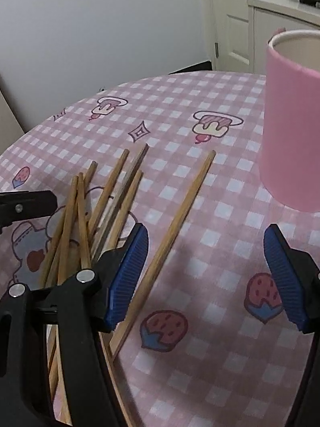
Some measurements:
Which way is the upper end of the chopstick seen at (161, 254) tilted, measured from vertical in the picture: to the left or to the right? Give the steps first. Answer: Ends: upper (213, 150); lower (110, 355)
Result: right
